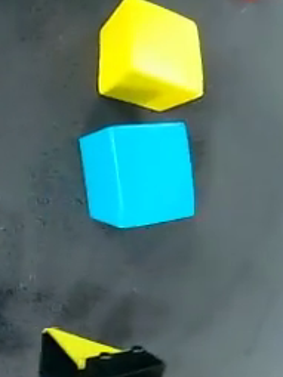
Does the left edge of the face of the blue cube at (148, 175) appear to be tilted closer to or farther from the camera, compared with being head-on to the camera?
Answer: closer
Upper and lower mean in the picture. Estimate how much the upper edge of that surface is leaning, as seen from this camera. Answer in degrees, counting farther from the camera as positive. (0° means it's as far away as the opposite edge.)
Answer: 0
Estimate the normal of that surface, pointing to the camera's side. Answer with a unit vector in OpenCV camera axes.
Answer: x=0.46, y=0.05, z=-0.88
